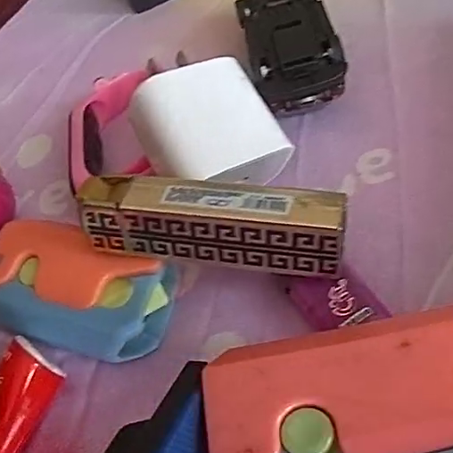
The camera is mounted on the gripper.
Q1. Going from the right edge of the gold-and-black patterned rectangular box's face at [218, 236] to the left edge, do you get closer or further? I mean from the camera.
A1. further

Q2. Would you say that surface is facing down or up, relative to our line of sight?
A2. down

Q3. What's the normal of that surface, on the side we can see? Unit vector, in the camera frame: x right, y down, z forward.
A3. x=-0.26, y=0.65, z=-0.71

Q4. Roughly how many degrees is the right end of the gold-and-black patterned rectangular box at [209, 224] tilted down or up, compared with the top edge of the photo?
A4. down by 8°

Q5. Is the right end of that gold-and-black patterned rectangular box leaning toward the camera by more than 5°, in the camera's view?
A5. yep

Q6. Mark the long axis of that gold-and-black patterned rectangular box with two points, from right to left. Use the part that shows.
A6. [343, 244] and [76, 204]

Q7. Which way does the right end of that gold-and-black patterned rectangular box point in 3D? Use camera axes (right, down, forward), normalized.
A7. x=0.96, y=0.14, z=-0.25

